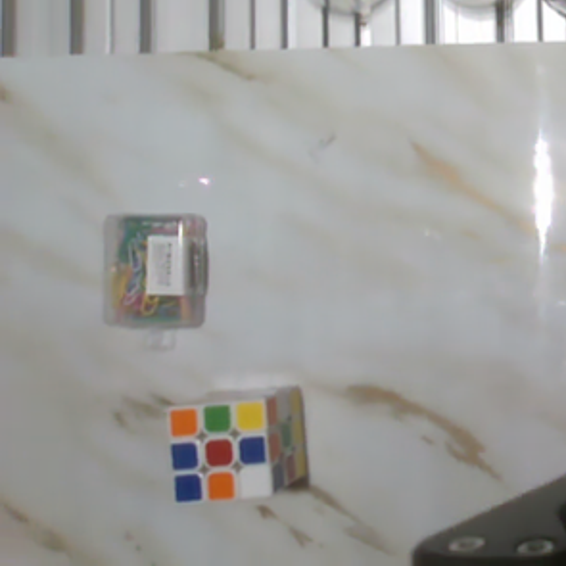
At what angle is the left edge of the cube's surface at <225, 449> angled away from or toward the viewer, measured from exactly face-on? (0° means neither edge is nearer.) 23 degrees away
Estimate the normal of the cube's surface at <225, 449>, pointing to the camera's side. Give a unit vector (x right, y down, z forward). (-0.34, 0.02, -0.94)
